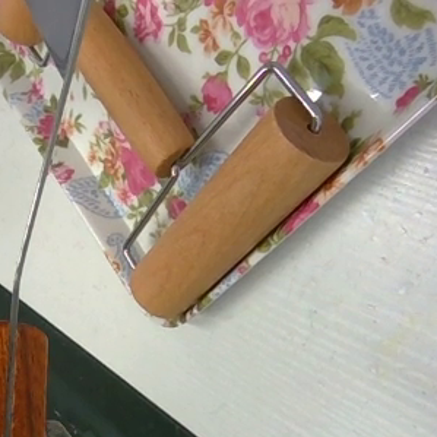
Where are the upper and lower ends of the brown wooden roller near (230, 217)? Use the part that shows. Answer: (325, 112) and (145, 309)
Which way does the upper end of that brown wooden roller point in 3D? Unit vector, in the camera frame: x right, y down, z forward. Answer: [0.52, -0.60, -0.60]
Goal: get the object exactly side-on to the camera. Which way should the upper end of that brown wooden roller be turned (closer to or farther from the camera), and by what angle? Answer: turn it farther from the camera by 38°
